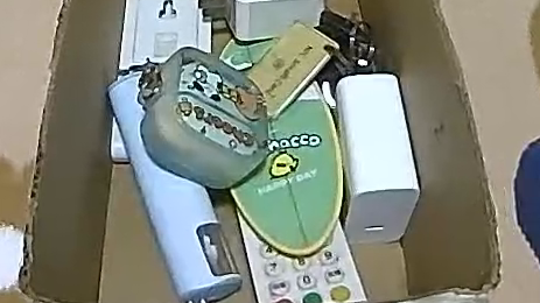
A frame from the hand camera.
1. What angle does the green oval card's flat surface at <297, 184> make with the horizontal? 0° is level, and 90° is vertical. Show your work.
Normal (right, down, forward): [-0.24, -0.60, -0.76]
Up: [-0.04, -0.55, -0.83]
Result: 13 degrees
